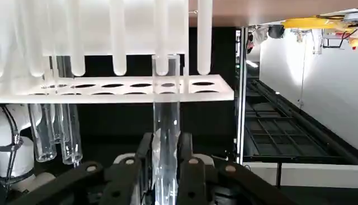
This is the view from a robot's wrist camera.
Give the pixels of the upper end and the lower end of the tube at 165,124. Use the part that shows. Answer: 166,54 and 165,204
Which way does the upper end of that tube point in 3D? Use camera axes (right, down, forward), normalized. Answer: (0.01, -0.99, -0.17)
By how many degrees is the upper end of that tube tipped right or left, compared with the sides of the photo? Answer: Right by 1 degree
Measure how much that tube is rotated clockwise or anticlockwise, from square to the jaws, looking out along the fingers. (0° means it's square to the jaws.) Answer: Clockwise by 1 degree
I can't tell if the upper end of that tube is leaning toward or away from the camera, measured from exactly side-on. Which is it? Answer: Toward the camera
